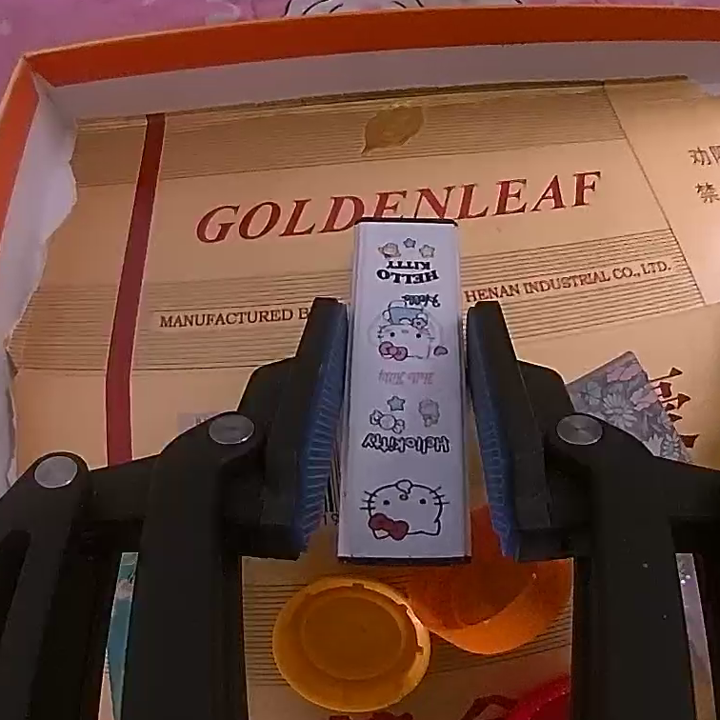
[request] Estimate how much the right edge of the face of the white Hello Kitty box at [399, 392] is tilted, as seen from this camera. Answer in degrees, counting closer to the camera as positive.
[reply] 0
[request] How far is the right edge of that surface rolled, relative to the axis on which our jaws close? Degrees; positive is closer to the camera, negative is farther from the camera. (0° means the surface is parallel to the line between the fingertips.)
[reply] 0
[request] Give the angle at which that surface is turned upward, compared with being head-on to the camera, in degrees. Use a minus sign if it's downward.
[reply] 14
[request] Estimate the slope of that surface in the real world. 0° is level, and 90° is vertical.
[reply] 2 degrees.
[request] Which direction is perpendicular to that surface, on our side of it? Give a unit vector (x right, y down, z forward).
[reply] (-0.06, -0.30, -0.95)
